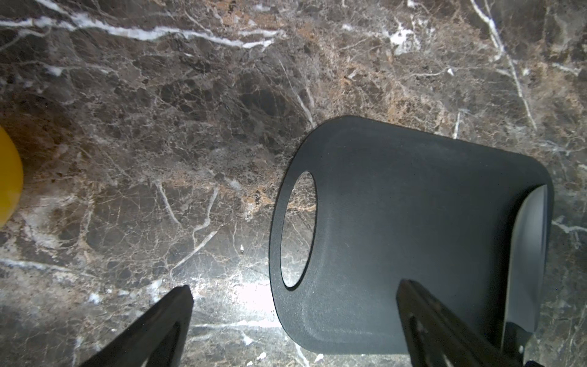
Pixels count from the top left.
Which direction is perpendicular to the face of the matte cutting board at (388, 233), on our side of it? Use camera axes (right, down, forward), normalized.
[0.20, 0.04, -0.98]
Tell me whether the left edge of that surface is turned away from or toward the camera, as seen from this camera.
toward the camera
